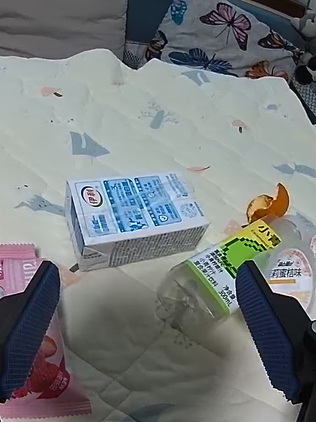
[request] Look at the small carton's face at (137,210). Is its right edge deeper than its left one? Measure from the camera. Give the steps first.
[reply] Normal (right, down, forward): [0.25, -0.61, -0.75]
Result: Yes
